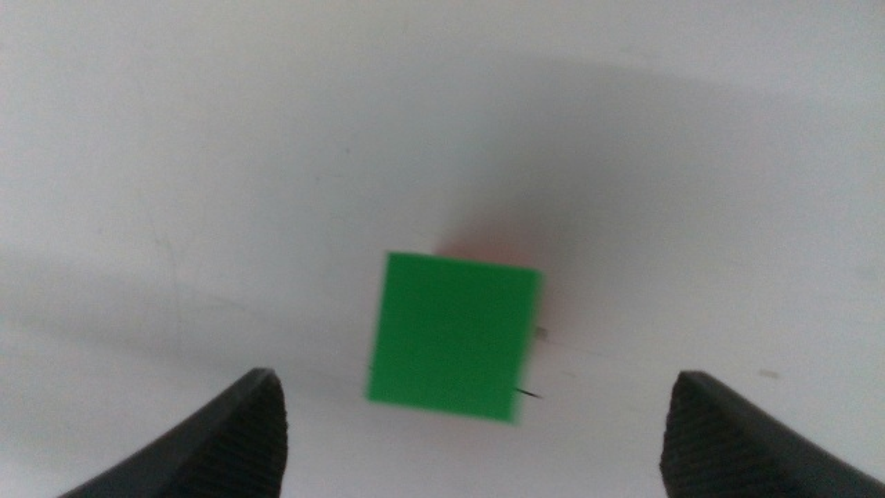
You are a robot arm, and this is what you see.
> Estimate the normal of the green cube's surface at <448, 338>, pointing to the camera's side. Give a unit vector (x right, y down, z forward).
(-0.04, 0.01, -1.00)
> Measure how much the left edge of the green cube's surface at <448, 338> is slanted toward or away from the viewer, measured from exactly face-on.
2° away.
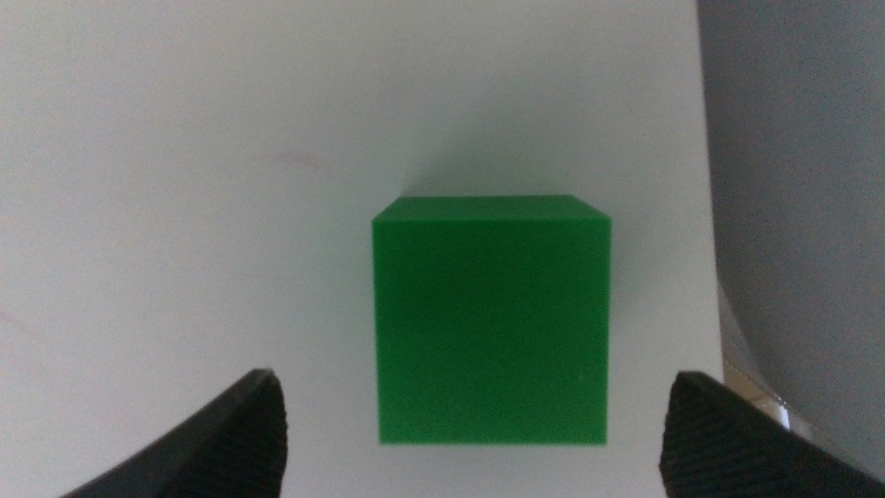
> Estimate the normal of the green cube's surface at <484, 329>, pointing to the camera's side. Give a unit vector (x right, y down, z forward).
(-0.04, 0.16, -0.99)
